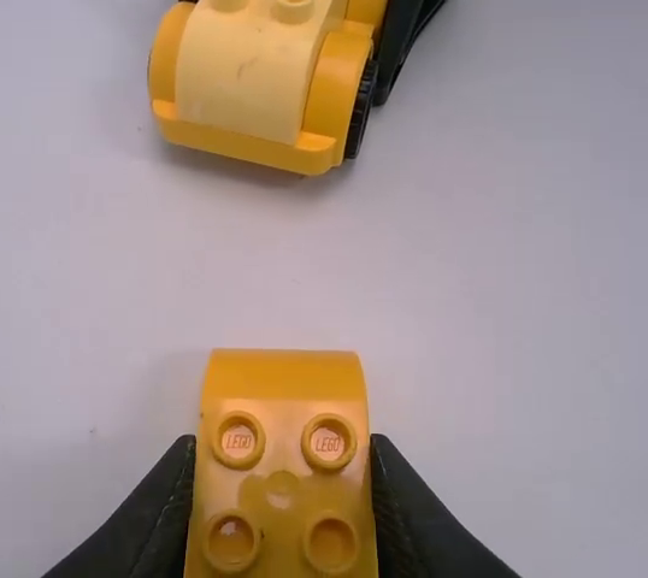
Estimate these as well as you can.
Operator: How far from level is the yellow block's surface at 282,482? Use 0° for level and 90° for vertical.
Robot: 3 degrees
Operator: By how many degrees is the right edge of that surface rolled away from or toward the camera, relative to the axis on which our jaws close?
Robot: 0 degrees
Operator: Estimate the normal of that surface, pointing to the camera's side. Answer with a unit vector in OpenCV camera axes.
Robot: x=0.09, y=-0.43, z=-0.90
